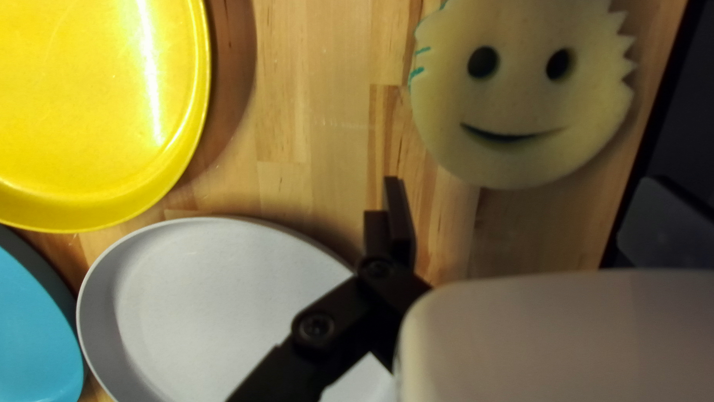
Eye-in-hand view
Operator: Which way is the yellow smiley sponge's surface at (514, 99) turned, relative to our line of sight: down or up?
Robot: down
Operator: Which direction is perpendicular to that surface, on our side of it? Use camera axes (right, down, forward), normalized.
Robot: x=-0.07, y=0.43, z=-0.90
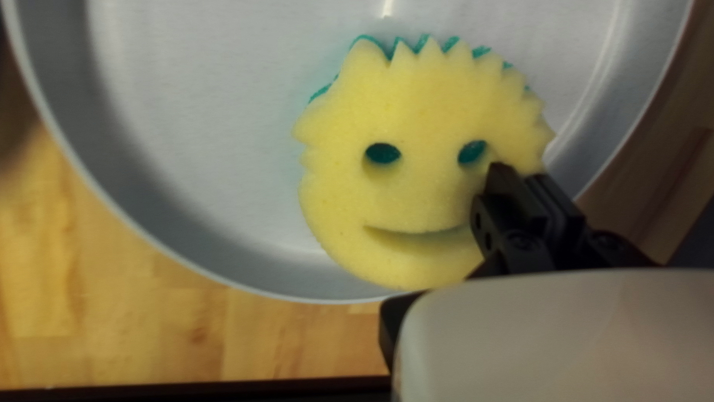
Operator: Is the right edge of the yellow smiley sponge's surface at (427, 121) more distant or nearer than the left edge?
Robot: more distant
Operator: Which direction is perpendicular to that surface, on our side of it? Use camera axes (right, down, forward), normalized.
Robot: x=0.07, y=0.39, z=-0.92
